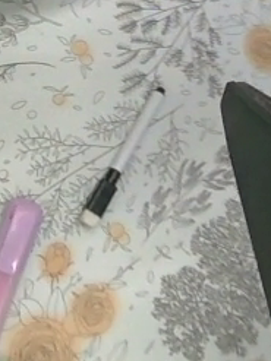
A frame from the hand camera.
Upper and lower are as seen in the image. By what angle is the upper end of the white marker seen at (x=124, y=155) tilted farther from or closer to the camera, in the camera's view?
19 degrees farther from the camera
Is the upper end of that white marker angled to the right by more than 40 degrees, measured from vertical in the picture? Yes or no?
no
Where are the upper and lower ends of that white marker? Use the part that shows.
(x=162, y=87) and (x=85, y=225)
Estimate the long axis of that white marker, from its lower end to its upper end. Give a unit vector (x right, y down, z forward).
x=0.46, y=-0.84, z=0.29
